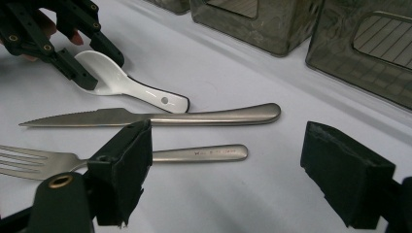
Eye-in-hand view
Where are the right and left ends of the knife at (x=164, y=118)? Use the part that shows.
(x=280, y=117) and (x=19, y=119)
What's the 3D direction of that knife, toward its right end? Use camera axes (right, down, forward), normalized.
(0.99, -0.01, -0.15)
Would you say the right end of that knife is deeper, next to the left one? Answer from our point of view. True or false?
False.
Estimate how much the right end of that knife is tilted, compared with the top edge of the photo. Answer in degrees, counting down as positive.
0
